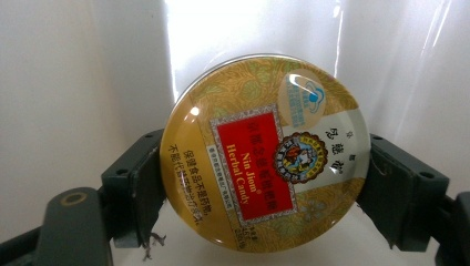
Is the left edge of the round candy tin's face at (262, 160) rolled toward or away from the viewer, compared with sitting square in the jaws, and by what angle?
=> 1 deg toward
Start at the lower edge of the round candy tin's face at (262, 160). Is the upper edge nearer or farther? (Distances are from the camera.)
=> nearer
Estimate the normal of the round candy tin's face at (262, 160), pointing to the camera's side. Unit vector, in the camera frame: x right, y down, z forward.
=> (0.03, 0.26, -0.96)
